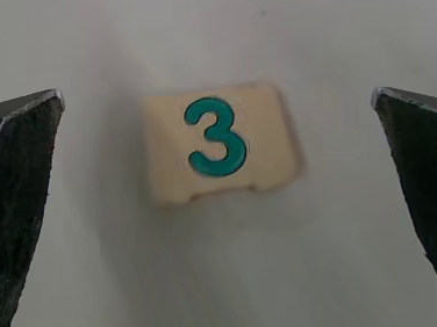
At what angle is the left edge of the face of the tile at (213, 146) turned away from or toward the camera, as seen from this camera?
toward the camera by 4°
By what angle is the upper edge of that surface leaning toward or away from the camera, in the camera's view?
away from the camera by 19°
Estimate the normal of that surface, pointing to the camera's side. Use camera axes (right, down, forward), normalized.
[0.07, -0.29, -0.95]
